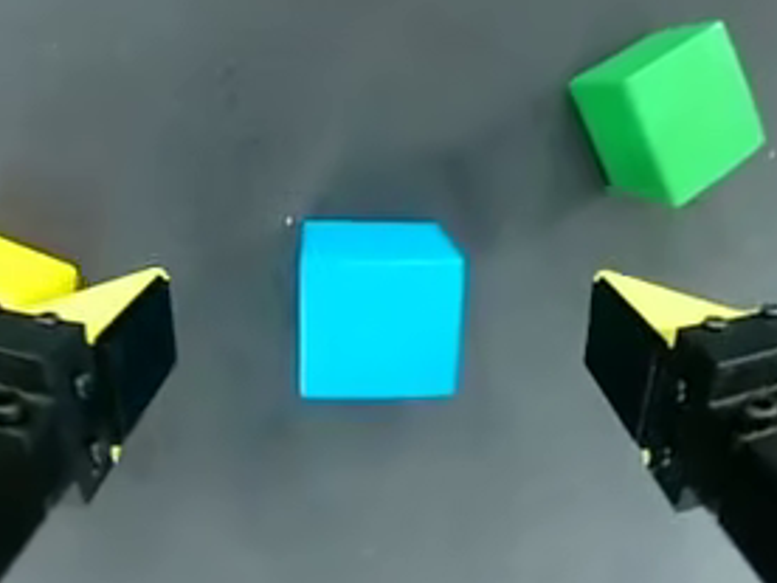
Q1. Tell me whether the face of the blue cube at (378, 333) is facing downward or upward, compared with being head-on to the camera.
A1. downward

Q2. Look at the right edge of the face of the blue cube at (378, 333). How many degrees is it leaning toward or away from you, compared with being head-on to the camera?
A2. 7° away from me

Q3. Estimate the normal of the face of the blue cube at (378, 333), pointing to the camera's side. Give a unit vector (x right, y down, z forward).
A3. [0.13, 0.30, -0.94]

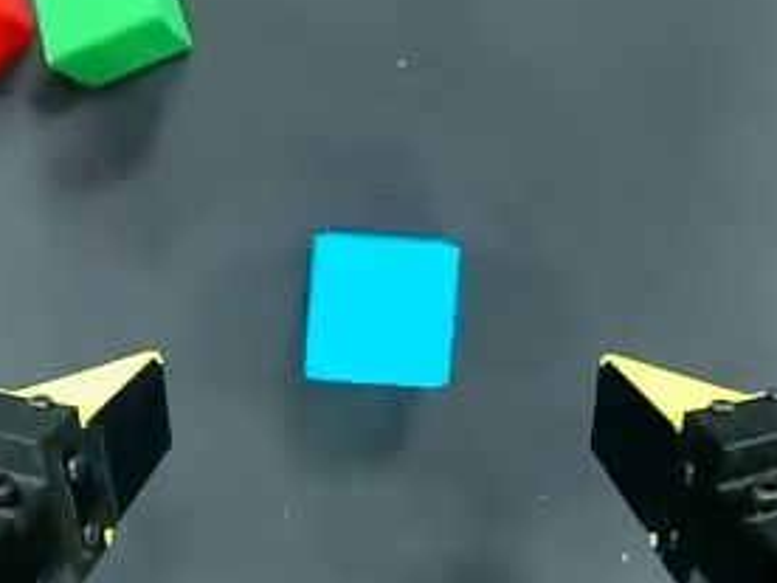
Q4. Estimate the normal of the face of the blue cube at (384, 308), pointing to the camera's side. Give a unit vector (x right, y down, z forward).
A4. [0.03, 0.09, -1.00]

